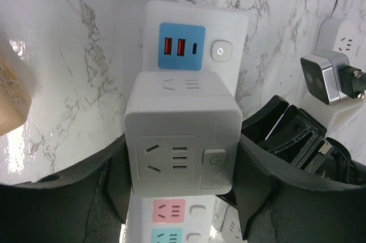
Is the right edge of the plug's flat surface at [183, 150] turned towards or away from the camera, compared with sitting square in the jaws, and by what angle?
5 degrees away
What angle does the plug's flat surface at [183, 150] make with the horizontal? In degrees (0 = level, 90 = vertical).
25 degrees
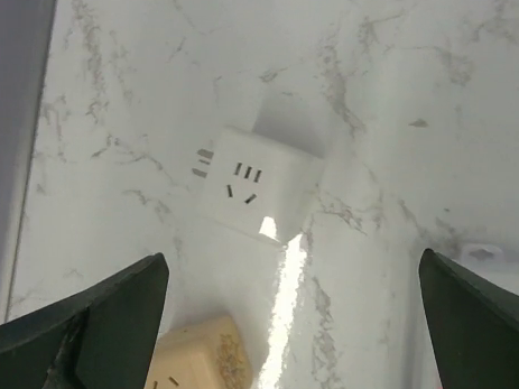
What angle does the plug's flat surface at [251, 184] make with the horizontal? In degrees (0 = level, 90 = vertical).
6 degrees
